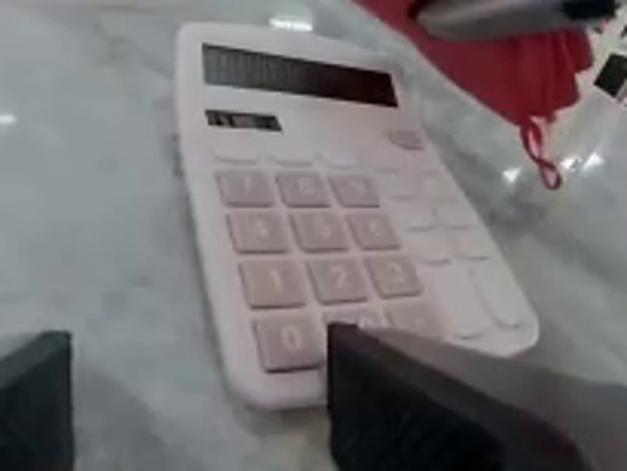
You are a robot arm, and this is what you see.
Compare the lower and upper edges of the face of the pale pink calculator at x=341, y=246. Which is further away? Upper
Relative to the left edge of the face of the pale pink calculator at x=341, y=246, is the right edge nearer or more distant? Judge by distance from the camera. More distant
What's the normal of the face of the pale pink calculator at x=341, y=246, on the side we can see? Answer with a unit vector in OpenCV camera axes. [0.40, -0.56, -0.72]
